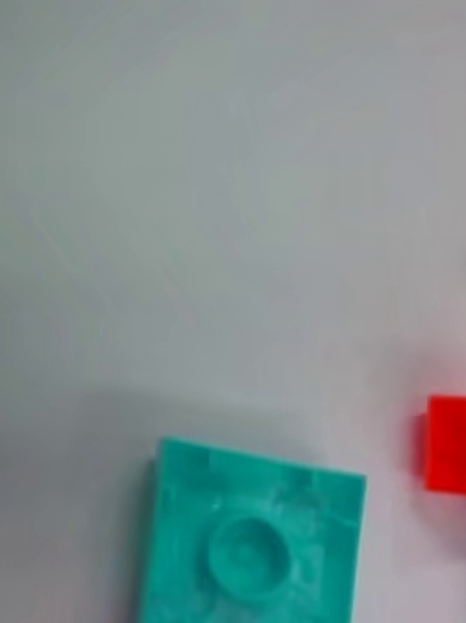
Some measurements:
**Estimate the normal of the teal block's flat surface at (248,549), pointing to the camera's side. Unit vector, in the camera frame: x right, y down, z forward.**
(0.13, -0.13, -0.98)

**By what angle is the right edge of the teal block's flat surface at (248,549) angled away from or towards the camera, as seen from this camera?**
8° away from the camera

